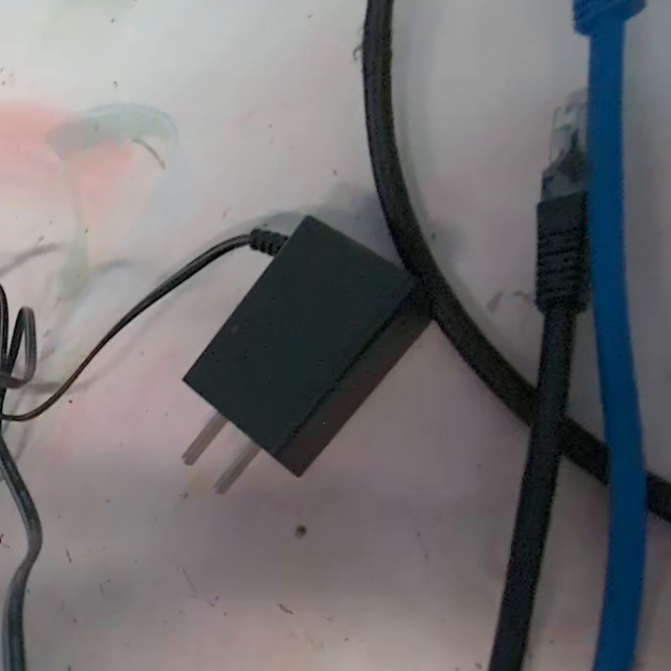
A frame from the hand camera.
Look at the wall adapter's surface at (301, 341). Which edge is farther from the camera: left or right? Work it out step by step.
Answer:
Normal (right, down, forward): x=-0.25, y=-0.37, z=-0.90
Result: Left
